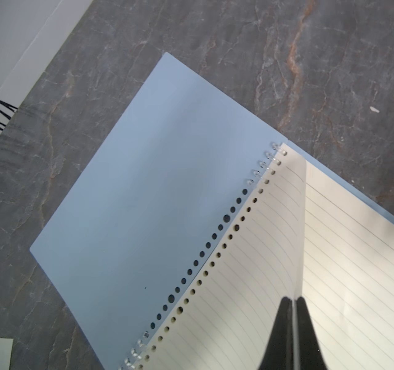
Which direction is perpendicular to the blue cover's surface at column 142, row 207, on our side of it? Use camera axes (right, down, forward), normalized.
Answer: (-0.58, -0.15, -0.80)
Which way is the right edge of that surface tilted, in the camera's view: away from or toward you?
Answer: Toward me.
